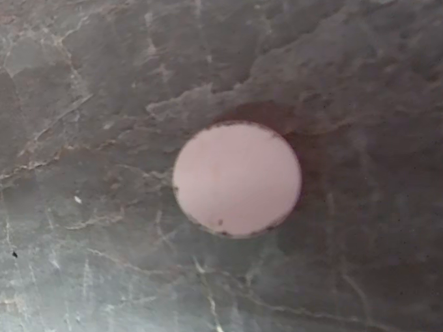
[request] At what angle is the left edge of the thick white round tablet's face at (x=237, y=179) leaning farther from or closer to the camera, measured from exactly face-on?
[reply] 3° farther.
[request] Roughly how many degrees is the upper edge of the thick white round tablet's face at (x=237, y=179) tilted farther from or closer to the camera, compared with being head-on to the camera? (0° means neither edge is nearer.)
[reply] 1° farther.
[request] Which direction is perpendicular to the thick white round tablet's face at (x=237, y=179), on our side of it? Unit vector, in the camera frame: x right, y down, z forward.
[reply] (-0.08, -0.05, -1.00)
